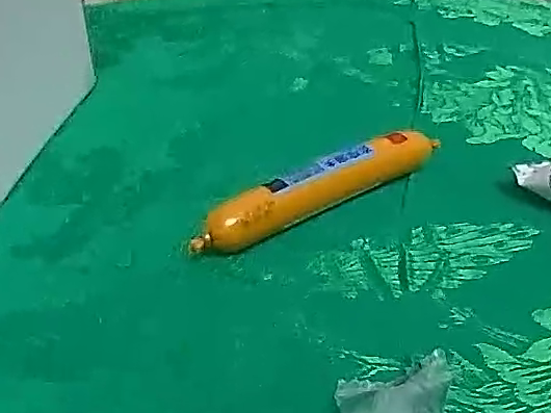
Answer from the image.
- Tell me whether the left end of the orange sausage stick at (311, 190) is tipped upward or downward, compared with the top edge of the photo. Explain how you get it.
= Ends: left (190, 248); right (436, 141)
Result: Downward.
